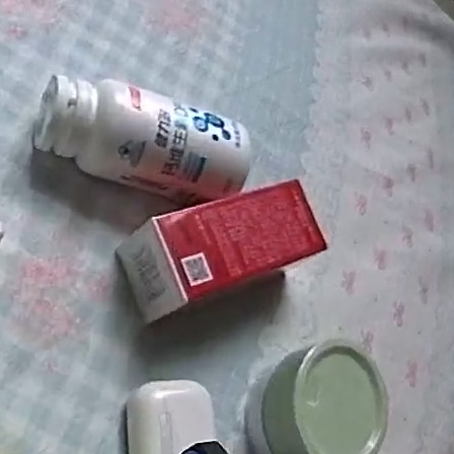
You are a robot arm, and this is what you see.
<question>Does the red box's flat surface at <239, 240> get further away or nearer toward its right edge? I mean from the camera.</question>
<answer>further away</answer>
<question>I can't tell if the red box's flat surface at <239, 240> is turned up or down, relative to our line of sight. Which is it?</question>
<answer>up</answer>
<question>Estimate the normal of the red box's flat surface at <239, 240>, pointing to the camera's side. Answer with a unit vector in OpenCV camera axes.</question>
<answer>(0.55, -0.37, -0.74)</answer>
